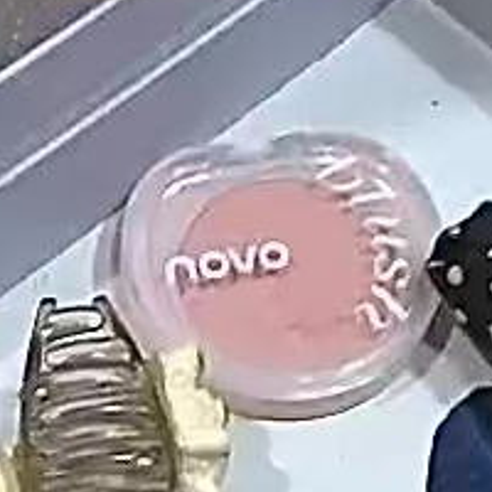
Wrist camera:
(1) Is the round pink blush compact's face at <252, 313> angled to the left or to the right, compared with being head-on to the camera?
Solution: right
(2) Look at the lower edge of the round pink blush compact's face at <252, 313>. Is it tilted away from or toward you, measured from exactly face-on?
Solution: toward
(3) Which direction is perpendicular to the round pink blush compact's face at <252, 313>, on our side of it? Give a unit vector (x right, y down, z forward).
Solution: [0.14, -0.47, -0.87]
